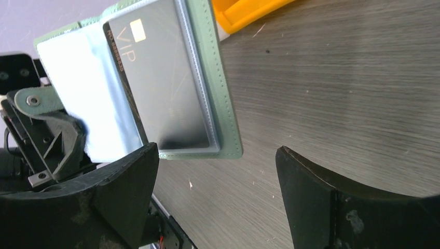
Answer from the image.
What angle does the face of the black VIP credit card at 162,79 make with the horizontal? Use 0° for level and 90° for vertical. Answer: 32°
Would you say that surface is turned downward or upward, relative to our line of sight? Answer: Down
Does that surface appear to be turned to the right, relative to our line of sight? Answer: Nope
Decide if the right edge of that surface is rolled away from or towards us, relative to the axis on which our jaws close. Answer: Towards
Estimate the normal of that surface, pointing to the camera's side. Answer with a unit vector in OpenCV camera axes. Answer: (-0.42, 0.33, -0.85)
